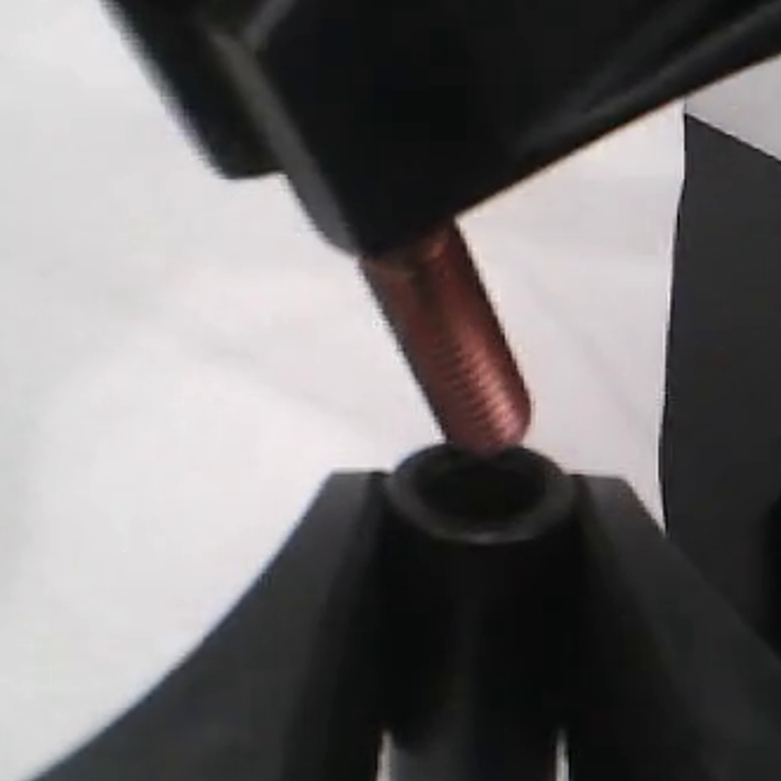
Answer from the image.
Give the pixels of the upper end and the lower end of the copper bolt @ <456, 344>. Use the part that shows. <409, 240> and <504, 450>
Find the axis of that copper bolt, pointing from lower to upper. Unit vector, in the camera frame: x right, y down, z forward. x=-0.39, y=-0.77, z=-0.51
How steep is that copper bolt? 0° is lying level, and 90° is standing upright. 44°
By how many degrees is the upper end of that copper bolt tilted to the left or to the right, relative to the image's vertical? To the left by 24°
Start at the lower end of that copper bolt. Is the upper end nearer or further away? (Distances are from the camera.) Nearer
